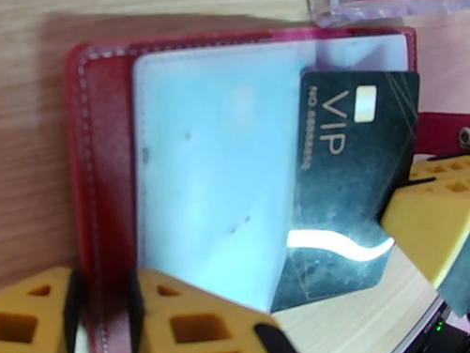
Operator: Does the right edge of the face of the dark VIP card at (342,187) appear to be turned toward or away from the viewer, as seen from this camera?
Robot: Away from the viewer
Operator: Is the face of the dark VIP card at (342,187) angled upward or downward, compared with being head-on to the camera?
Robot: Downward
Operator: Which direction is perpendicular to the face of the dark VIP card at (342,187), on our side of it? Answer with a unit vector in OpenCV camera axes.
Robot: (0.37, 0.36, -0.86)
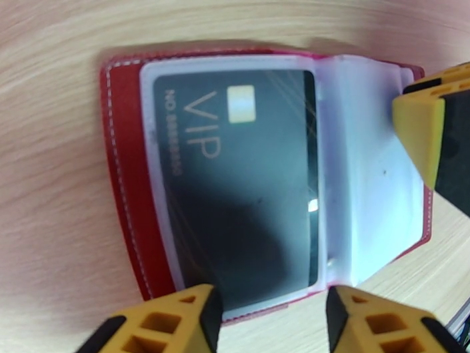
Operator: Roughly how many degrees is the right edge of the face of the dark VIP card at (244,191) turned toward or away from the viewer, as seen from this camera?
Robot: Away from the viewer by 19°
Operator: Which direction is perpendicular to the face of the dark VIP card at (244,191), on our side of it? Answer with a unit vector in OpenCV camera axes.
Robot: (0.29, 0.18, -0.94)
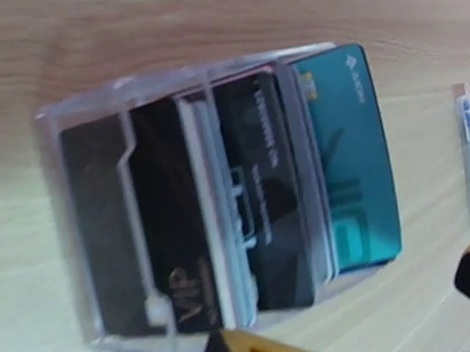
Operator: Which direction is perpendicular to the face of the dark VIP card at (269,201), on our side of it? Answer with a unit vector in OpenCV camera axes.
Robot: (-0.35, 0.15, -0.93)
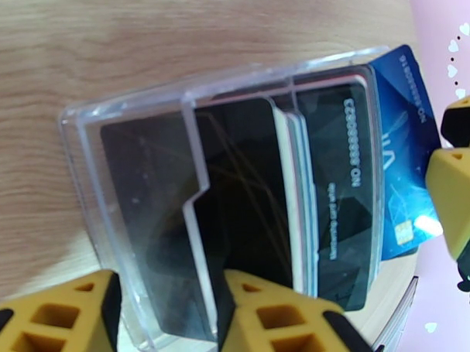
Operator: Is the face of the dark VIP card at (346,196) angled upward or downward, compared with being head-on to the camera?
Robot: Downward
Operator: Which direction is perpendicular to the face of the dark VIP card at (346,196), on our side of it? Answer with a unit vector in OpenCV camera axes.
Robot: (0.05, 0.33, -0.94)
